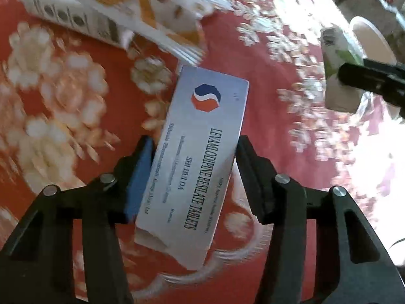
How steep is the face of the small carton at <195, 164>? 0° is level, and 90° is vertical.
12°

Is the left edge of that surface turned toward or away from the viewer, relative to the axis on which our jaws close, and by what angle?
0°

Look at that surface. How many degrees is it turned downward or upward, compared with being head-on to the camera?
up by 4°

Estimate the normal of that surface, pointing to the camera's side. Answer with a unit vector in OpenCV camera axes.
(0.05, -0.12, -0.99)

